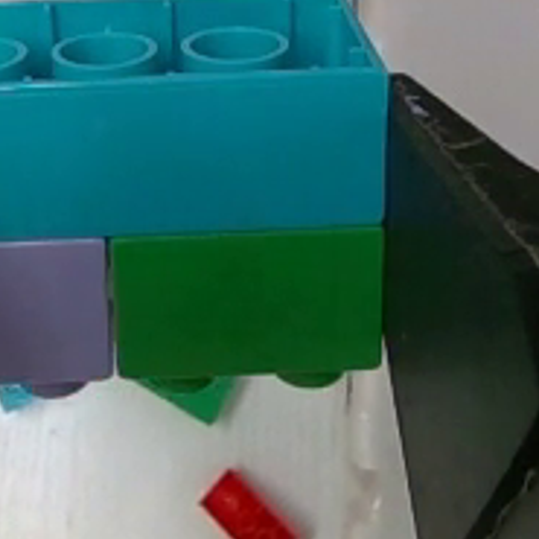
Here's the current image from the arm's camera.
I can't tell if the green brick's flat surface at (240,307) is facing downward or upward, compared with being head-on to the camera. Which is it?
Down.

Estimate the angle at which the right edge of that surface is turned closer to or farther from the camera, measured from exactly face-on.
Farther by 5°.

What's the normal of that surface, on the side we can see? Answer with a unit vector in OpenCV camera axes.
(0.10, 0.55, -0.83)

